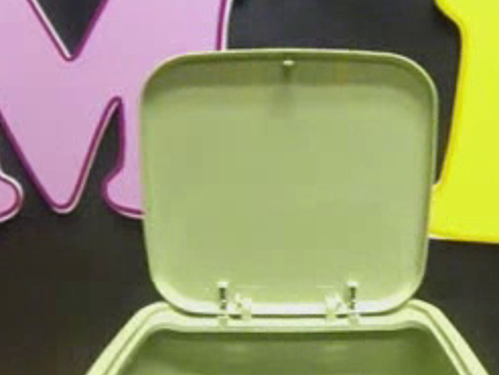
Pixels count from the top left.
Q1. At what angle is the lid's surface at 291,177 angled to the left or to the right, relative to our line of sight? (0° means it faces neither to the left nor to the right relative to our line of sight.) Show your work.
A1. Normal (right, down, forward): (-0.07, 0.20, -0.98)
Result: 0 degrees

